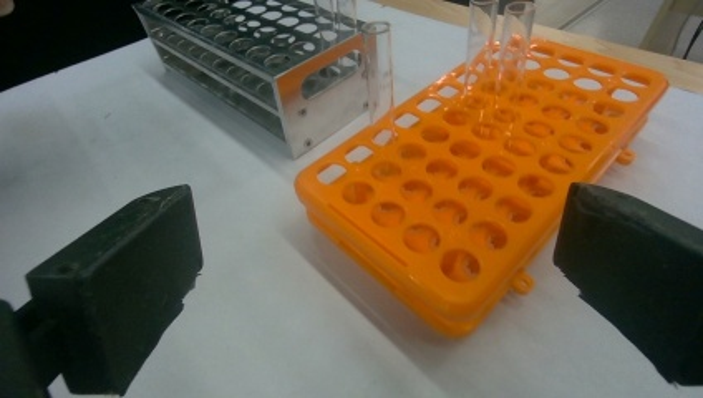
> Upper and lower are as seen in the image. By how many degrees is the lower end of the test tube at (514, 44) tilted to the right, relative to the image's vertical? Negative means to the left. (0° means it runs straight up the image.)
-6
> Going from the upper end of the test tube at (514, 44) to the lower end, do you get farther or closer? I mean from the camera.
farther
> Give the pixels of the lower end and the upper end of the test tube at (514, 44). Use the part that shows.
(510, 83) and (518, 2)
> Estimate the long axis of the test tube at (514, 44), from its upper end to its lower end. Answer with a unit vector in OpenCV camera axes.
[0.27, 0.55, 0.79]
